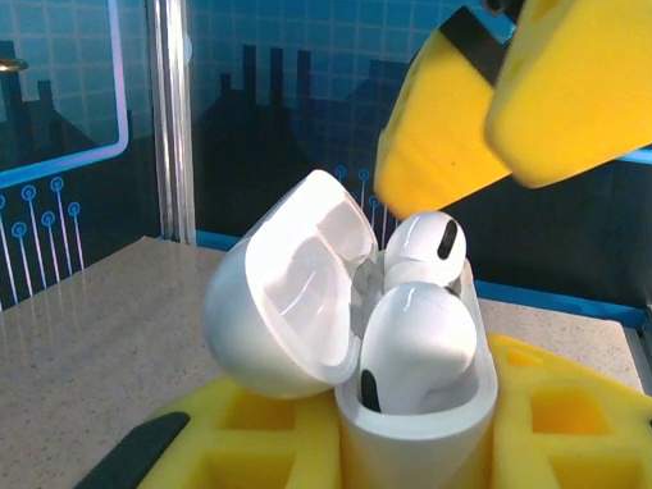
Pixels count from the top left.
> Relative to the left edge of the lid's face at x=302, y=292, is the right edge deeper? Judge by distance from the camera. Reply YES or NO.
YES
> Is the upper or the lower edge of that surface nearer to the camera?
Lower
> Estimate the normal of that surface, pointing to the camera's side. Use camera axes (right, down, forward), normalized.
[0.72, -0.58, -0.38]
